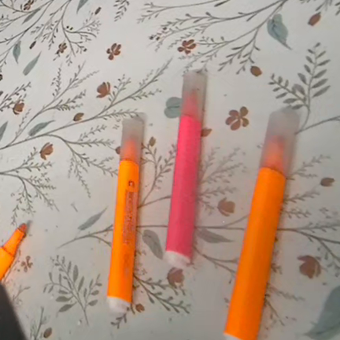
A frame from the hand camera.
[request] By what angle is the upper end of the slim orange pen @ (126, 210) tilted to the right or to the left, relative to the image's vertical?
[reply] 5° right
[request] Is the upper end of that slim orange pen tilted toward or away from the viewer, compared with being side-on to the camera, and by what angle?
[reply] 24° away
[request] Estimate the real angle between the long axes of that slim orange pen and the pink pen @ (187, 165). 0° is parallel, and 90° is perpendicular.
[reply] 5°
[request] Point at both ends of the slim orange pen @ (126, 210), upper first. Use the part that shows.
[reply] (133, 116) and (117, 313)
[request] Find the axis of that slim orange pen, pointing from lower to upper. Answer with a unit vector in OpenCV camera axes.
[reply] [0.07, -0.89, 0.46]
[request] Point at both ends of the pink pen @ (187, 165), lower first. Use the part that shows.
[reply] (177, 267) and (195, 70)
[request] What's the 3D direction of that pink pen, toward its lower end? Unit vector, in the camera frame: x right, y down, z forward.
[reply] [-0.15, 0.90, -0.42]
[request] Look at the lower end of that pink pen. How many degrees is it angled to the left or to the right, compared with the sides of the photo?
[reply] 5° left
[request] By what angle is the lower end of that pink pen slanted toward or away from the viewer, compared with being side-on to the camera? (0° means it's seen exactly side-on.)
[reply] 26° toward
